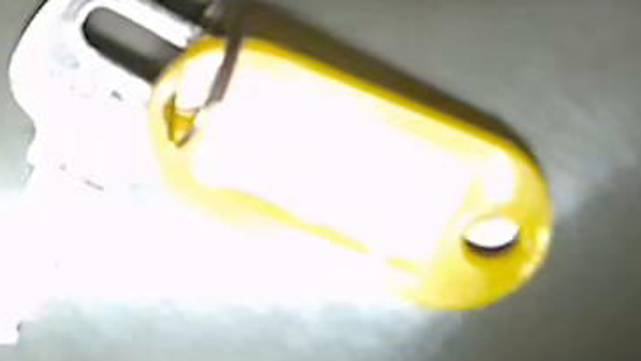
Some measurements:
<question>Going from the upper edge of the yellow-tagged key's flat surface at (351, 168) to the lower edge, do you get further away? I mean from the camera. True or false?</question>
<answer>True</answer>
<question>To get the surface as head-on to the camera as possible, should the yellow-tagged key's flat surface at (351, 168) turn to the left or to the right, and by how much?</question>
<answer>Turn it 2° to the left</answer>
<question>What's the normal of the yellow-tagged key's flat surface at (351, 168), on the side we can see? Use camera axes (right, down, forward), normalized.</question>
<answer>[0.02, 0.47, -0.88]</answer>
